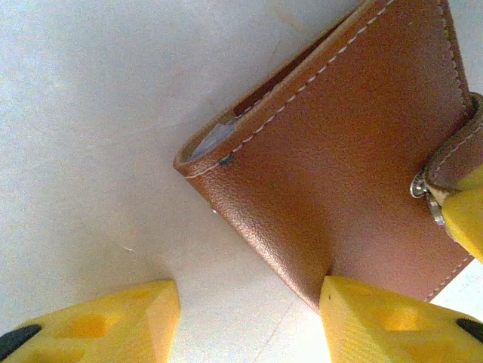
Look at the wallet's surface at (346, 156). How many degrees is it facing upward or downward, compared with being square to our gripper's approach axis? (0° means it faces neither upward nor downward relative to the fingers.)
upward by 5 deg
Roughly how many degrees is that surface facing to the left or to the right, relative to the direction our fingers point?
to the right by 19 deg
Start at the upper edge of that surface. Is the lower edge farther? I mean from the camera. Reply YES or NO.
YES
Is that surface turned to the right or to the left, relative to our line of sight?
to the right
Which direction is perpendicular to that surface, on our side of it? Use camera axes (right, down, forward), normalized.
x=0.31, y=0.33, z=-0.89
